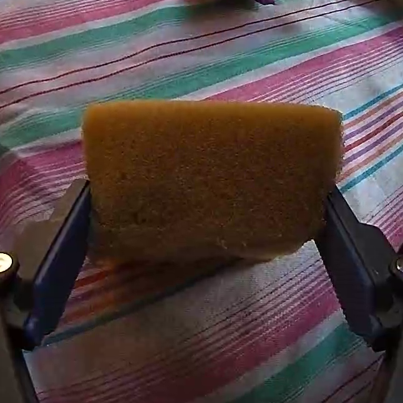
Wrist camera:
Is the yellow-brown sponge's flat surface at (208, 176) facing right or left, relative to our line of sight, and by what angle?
2 deg left
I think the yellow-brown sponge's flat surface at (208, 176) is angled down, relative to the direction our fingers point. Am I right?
No
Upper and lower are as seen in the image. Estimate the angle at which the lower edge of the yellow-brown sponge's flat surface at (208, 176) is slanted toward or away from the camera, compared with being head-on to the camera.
8 deg away
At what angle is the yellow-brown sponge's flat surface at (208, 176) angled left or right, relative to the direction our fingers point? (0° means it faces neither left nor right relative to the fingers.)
4 deg left
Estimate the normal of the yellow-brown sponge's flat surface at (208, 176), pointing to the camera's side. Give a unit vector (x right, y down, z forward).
x=-0.06, y=0.20, z=-0.98
